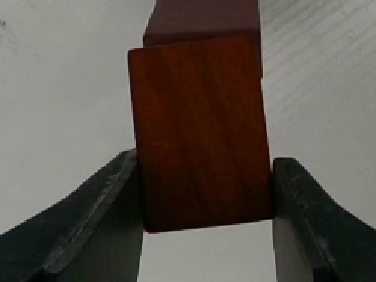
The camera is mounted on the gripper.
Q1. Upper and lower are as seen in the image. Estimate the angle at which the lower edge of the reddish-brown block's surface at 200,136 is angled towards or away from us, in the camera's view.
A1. 6 degrees away.

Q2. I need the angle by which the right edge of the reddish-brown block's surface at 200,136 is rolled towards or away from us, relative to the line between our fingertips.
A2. 3 degrees away.

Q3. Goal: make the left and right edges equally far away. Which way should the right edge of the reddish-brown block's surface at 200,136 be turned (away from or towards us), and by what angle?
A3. Turn it 1 degree away from us.

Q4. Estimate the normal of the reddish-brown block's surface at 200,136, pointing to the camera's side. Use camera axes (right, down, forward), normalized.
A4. (-0.03, 0.12, -0.99)

